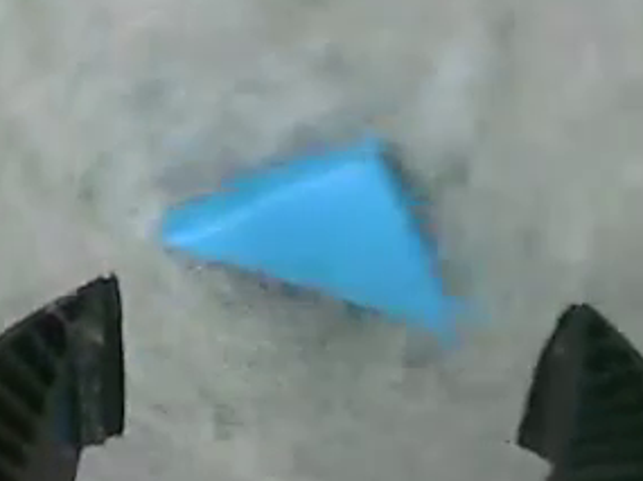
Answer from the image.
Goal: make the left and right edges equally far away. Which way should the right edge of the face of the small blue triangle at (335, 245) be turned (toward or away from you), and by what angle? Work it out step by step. Normal (right, down, forward): x=0.00, y=0.54, z=-0.84
Result: Turn it toward me by 1 deg
